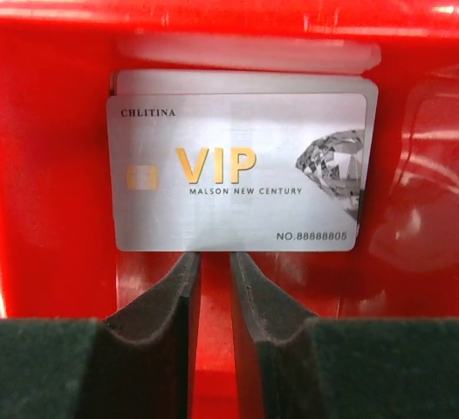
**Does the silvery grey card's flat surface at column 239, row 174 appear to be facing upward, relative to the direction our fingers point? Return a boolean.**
true

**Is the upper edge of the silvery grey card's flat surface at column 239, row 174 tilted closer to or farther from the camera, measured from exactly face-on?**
closer to the camera

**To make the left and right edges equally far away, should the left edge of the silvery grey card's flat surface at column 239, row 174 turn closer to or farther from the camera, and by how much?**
turn it 2 degrees farther from the camera

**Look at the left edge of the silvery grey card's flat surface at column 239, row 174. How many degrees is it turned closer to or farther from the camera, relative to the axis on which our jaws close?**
1 degree farther from the camera

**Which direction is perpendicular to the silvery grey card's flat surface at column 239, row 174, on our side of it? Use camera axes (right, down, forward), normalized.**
(0.01, 0.27, -0.96)

